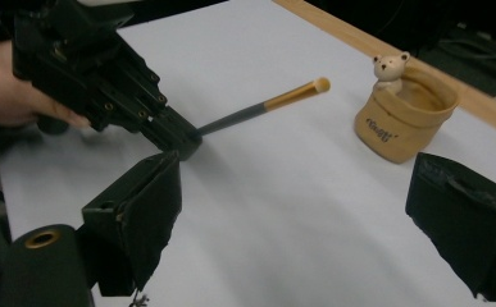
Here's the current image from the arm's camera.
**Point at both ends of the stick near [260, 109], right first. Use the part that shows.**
[330, 82] and [192, 135]

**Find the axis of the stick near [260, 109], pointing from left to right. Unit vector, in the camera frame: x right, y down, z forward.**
x=0.78, y=-0.22, z=-0.59

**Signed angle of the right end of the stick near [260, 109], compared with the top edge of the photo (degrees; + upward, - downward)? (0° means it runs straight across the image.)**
21

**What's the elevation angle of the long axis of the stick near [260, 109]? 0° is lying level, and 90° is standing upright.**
35°

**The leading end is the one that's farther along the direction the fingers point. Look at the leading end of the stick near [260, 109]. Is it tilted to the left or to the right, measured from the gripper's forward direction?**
left

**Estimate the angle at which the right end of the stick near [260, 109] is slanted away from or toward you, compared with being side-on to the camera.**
toward by 33°

